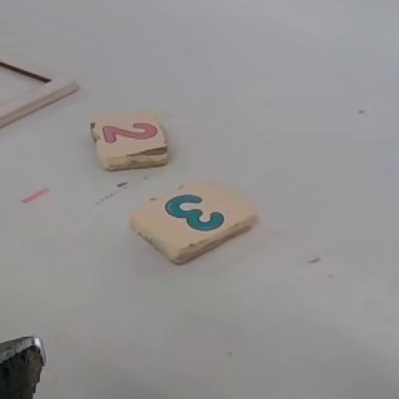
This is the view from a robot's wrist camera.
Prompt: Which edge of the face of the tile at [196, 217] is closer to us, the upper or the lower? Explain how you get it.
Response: Normal (right, down, forward): x=0.05, y=-0.83, z=-0.55
Result: Lower

